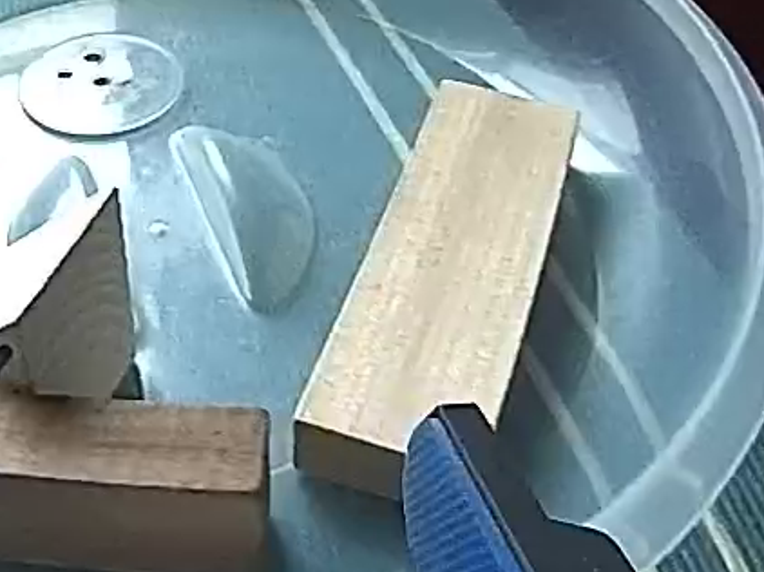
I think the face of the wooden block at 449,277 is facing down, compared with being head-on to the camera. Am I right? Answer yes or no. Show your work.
Normal (right, down, forward): (0.07, -0.67, -0.74)
Result: No.
